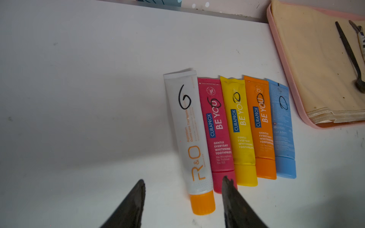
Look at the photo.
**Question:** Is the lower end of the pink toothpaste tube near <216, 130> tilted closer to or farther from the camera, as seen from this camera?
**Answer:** Closer to the camera

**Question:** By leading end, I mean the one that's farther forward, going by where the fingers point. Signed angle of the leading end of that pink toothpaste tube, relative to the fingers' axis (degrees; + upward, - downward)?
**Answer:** 41

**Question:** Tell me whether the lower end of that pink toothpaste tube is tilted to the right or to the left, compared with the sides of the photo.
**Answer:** To the right

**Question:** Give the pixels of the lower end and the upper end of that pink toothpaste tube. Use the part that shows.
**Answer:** <227, 192> and <207, 75>

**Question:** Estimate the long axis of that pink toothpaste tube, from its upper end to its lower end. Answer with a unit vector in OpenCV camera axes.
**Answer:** x=0.08, y=0.93, z=-0.37

